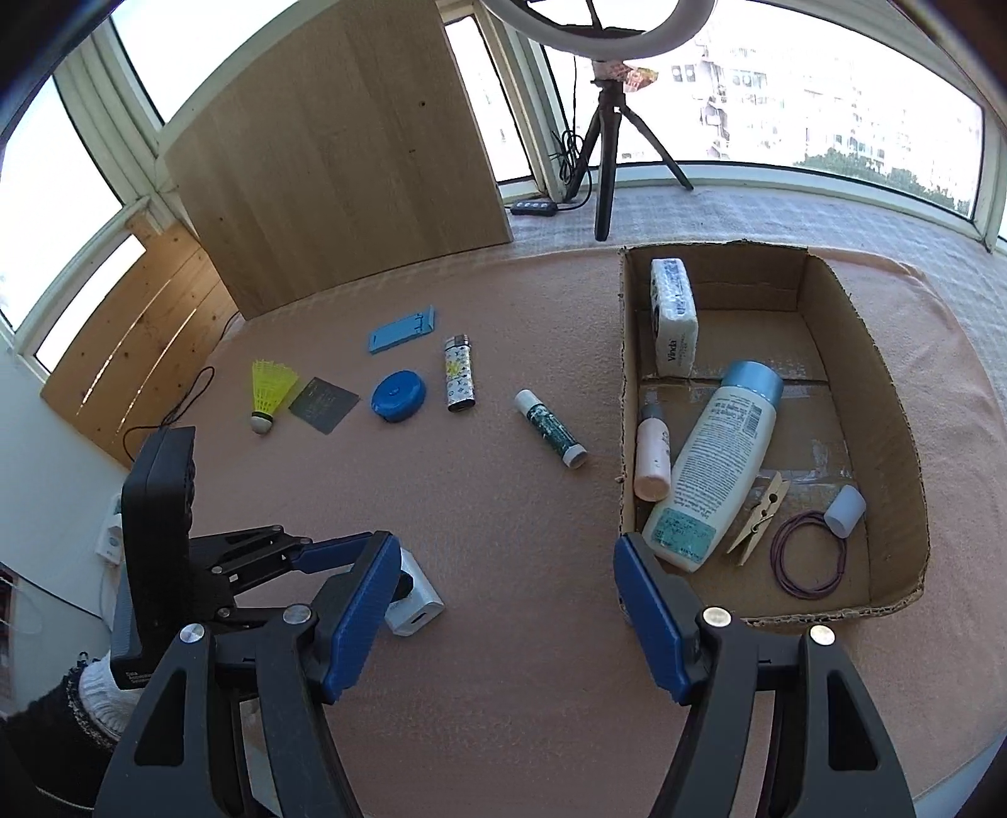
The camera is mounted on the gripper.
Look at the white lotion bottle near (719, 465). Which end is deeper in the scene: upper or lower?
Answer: Upper
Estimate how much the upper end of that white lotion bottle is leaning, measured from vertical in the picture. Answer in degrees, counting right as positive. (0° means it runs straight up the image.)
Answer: 25
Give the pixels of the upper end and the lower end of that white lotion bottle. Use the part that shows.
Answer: (760, 364) and (667, 562)
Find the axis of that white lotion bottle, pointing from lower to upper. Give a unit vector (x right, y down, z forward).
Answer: x=0.60, y=-0.73, z=0.31
